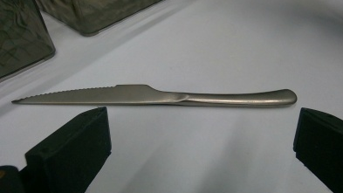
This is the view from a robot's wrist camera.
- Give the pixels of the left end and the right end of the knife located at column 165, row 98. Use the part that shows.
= column 11, row 94 and column 297, row 101
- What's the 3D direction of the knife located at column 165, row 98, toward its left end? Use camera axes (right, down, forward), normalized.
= x=-1.00, y=-0.03, z=-0.08
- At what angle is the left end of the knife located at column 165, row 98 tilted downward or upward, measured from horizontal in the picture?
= up by 2°
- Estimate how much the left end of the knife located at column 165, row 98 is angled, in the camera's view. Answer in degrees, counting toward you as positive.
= 4
